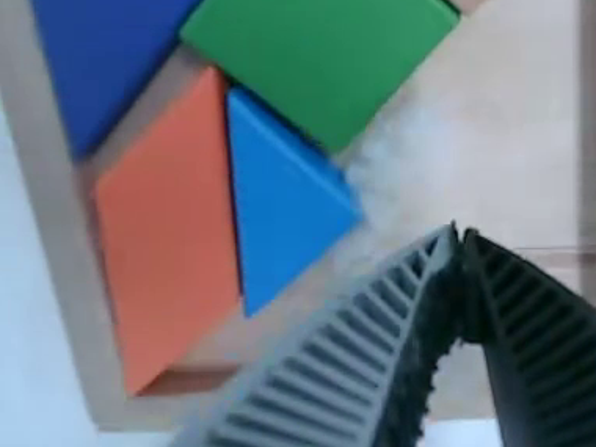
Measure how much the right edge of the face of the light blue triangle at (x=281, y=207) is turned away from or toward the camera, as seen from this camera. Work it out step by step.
Normal (right, down, forward): (-0.27, 0.51, -0.81)
Result: 19° toward
